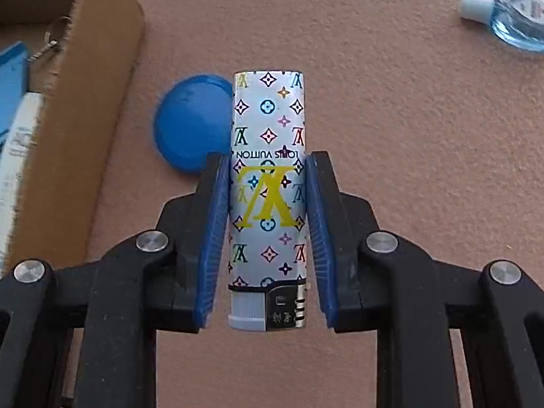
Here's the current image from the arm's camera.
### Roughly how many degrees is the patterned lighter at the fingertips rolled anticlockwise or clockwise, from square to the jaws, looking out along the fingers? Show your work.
Ends: upper (263, 71); lower (270, 330)
Axis, lower to upper (right, down, forward): [-0.03, -1.00, 0.05]
Fingers: [-0.01, -0.58, 0.82]
Result: anticlockwise by 2°

